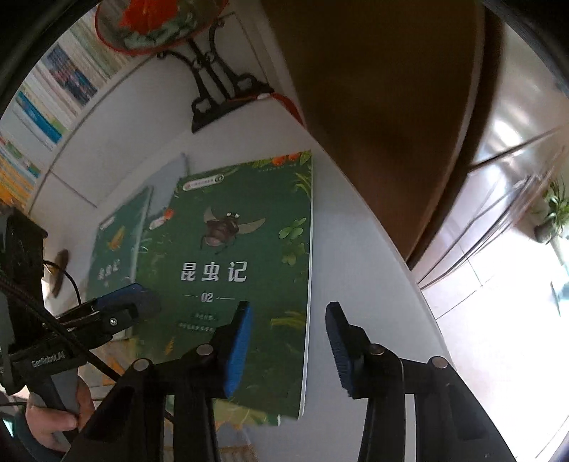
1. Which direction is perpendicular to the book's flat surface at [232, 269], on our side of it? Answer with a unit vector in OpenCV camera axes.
(-0.31, -0.48, -0.82)
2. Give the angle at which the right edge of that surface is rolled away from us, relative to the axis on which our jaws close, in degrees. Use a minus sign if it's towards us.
-18
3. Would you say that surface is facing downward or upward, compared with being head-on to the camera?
Upward
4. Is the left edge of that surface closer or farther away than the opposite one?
Farther away
